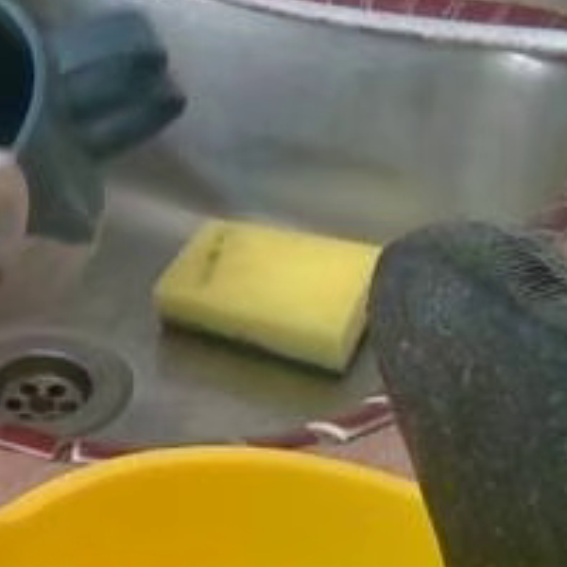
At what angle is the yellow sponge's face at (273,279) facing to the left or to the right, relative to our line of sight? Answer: 6 degrees to the left
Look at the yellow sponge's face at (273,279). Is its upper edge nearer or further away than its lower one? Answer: Further away
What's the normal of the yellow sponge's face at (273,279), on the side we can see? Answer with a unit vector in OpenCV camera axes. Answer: x=-0.06, y=-0.69, z=-0.72
